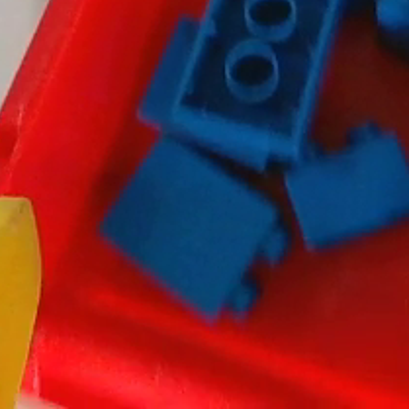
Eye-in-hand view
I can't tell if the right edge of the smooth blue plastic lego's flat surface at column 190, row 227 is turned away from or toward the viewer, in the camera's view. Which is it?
toward
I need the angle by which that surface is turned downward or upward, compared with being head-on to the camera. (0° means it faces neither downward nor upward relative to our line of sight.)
3° up
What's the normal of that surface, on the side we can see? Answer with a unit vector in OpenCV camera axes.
(-0.21, -0.08, -0.97)
